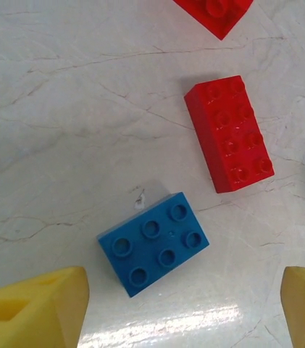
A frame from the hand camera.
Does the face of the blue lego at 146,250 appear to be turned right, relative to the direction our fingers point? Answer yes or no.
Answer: Yes.
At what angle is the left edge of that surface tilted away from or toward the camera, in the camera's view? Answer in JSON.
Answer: {"direction": "toward", "degrees": 14}
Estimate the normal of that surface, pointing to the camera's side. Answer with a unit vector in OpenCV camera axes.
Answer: [0.26, -0.16, -0.95]
